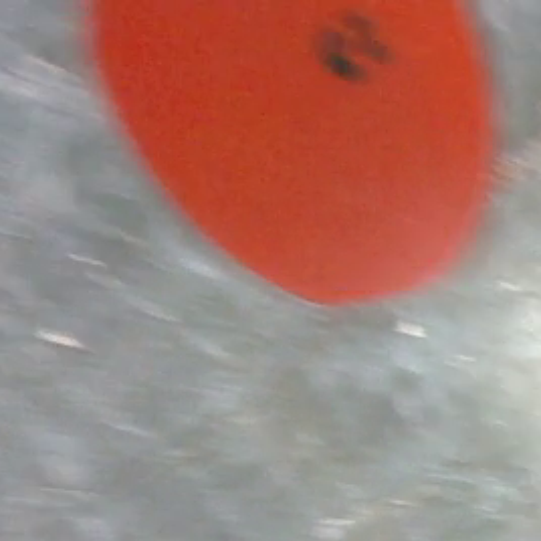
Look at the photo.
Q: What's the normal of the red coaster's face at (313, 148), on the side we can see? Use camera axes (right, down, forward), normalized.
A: x=-0.54, y=0.18, z=-0.82
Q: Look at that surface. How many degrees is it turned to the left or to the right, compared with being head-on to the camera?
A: 31° to the left
